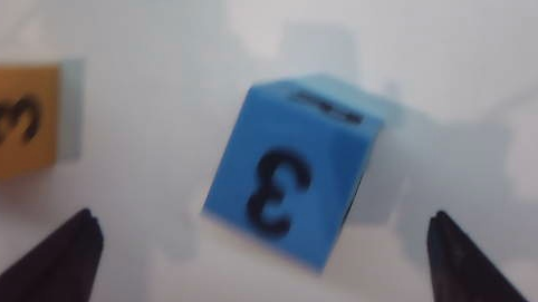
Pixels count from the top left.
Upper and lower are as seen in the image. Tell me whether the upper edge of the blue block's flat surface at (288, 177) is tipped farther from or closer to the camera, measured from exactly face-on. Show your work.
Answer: Normal (right, down, forward): [-0.33, 0.14, -0.93]
Result: closer
